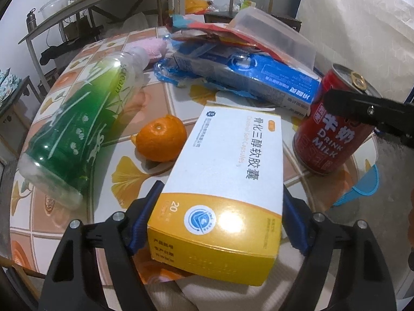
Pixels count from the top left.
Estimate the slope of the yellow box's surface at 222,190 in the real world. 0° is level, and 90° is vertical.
10 degrees.

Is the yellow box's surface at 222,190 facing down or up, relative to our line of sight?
Up.

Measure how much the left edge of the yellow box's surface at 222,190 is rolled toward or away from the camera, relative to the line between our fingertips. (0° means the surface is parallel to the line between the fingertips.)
2 degrees away.

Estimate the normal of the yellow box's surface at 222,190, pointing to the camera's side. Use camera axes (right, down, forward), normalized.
[-0.06, -0.67, -0.74]

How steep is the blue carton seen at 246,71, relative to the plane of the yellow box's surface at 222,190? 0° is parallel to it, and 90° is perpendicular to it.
10 degrees.

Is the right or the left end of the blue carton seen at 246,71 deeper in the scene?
Left.

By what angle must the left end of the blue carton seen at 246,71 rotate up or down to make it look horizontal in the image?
Turn it 20 degrees down.

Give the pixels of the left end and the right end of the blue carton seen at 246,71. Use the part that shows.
174,51 and 314,101

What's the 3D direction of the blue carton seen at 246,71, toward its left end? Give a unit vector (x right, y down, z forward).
[-0.87, -0.44, 0.24]

